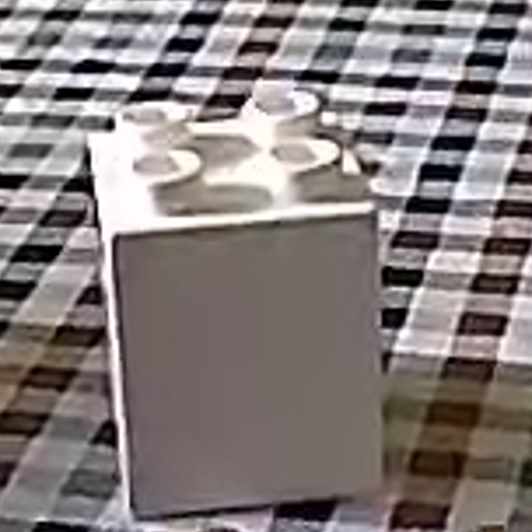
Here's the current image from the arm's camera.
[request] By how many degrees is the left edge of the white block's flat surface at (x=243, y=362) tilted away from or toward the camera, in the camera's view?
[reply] toward the camera by 9 degrees
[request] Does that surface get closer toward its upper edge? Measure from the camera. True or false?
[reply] true
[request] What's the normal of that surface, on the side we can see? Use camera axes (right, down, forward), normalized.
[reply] x=0.15, y=0.38, z=-0.91
